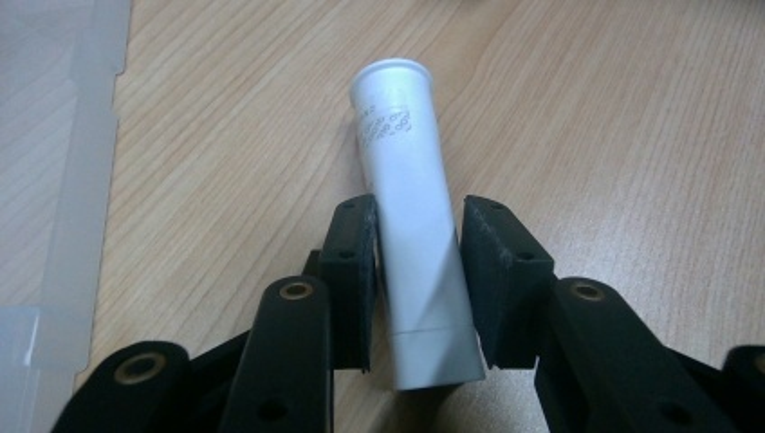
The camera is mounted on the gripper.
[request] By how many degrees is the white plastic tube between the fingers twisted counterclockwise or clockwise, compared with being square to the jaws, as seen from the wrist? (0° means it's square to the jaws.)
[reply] 11° CCW
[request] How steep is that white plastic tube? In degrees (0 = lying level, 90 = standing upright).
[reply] 10°
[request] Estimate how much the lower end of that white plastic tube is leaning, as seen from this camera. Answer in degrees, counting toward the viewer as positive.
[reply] 16
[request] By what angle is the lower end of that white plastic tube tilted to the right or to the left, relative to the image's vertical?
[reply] 11° right
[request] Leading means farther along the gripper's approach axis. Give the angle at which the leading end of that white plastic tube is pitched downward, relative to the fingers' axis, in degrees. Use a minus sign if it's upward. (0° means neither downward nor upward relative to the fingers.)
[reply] -57
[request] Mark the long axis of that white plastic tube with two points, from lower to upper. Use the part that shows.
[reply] x=444, y=384 and x=383, y=60
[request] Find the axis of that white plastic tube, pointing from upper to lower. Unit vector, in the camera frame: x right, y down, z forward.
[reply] (0.16, 0.95, -0.26)
